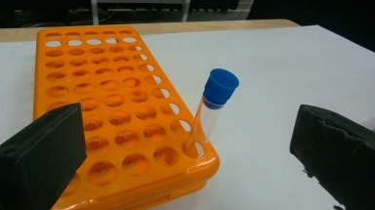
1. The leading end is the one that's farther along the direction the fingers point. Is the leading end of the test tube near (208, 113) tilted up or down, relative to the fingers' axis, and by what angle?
down by 60 degrees
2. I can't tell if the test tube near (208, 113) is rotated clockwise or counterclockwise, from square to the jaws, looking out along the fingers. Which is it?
clockwise
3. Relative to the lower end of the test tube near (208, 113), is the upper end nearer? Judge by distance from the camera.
yes
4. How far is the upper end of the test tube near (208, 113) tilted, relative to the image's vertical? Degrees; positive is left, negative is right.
-23
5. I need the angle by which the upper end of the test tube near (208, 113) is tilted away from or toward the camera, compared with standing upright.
toward by 5 degrees
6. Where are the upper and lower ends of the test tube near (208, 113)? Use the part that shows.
(226, 70) and (190, 156)
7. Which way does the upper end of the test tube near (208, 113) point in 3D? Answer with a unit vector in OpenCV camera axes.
(0.19, -0.67, -0.72)
